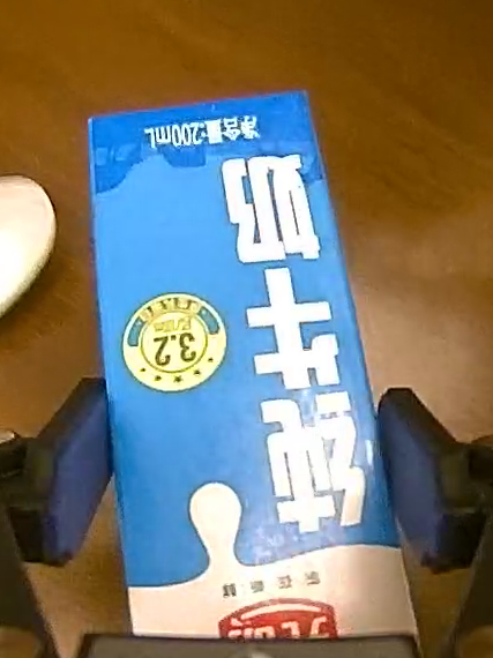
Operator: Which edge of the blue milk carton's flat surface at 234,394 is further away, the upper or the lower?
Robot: Upper
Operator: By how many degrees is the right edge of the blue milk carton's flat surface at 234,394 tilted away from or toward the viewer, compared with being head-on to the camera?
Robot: 3° toward
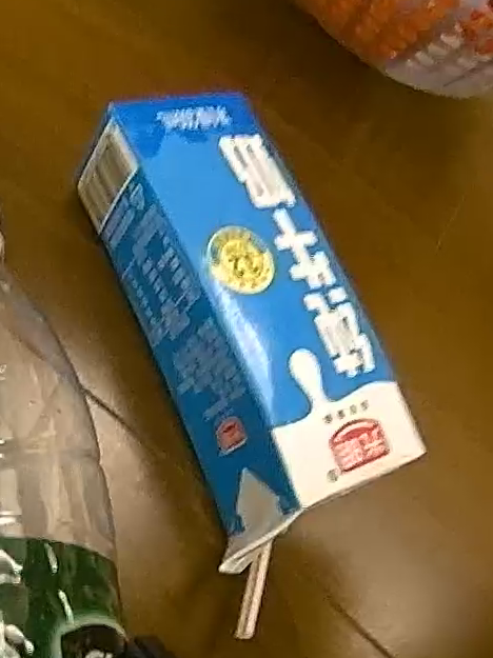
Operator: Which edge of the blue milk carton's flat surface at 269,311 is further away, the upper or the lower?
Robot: Upper
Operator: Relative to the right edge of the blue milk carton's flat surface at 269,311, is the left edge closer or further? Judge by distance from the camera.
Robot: Closer
